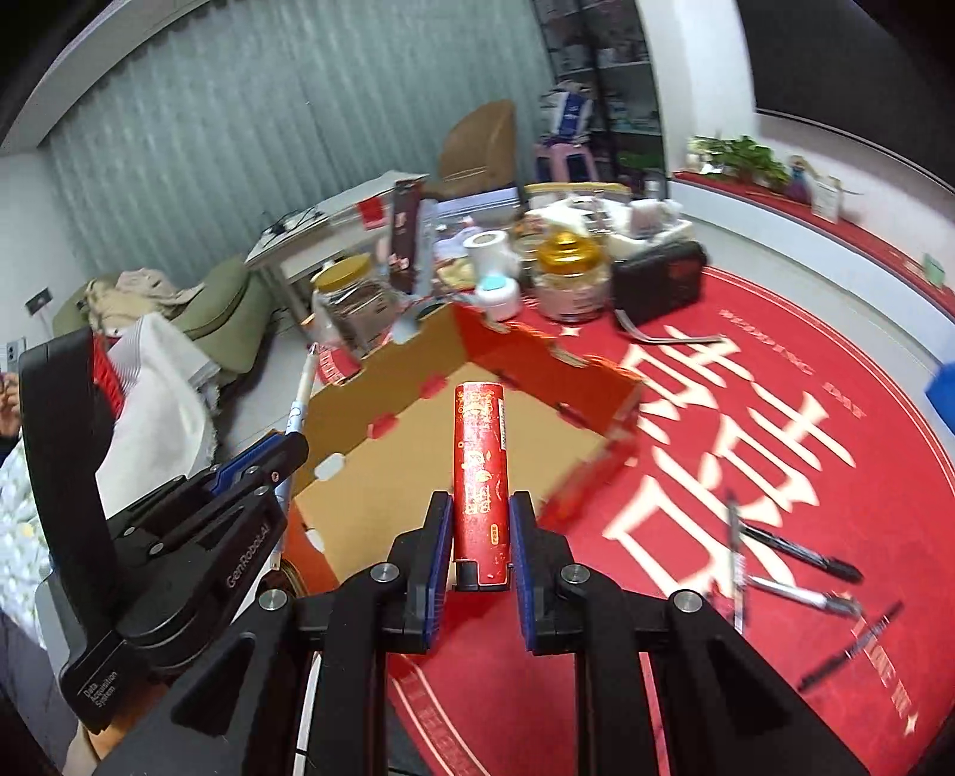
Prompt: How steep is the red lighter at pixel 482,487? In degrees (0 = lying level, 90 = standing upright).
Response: 10 deg

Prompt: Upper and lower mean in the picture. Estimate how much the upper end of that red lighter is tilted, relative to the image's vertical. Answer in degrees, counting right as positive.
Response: -1

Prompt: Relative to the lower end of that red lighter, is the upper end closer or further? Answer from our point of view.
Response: further

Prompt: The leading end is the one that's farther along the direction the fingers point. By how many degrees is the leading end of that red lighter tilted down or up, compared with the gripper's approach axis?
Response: up by 41 deg

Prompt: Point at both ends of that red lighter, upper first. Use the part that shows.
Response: 480,382 and 484,591

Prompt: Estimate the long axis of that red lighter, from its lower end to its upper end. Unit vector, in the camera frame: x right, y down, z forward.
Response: [-0.01, -0.80, 0.60]

